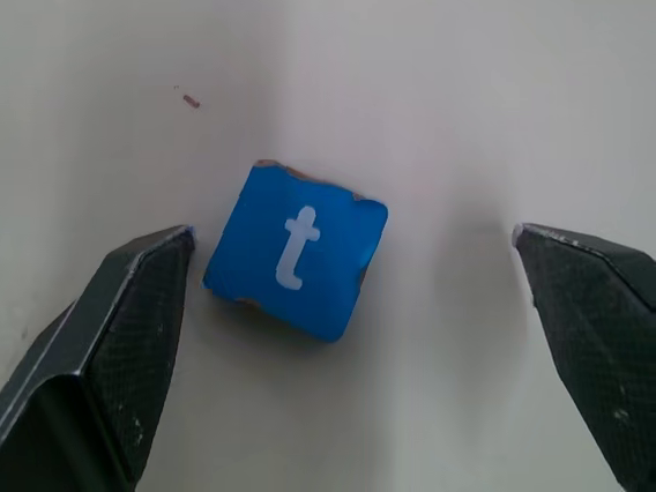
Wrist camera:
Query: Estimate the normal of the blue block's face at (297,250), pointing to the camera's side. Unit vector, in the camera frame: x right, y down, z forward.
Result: x=0.24, y=-0.17, z=-0.96
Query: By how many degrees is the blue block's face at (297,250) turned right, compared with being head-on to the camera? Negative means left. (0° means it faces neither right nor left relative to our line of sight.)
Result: 10
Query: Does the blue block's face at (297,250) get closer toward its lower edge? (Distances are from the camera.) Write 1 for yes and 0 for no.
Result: 1
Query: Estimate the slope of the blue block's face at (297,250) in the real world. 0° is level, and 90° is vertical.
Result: 3°
